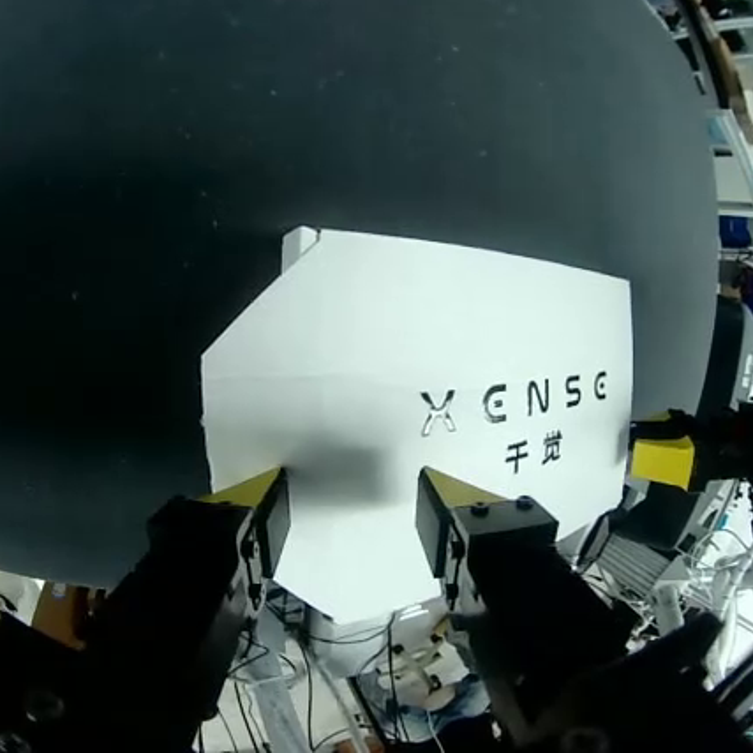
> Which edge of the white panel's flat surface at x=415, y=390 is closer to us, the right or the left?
The left edge.
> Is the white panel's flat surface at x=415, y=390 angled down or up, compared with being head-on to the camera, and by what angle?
9° down.
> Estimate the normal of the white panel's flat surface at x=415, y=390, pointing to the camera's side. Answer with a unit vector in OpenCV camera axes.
[0.38, 0.10, -0.92]
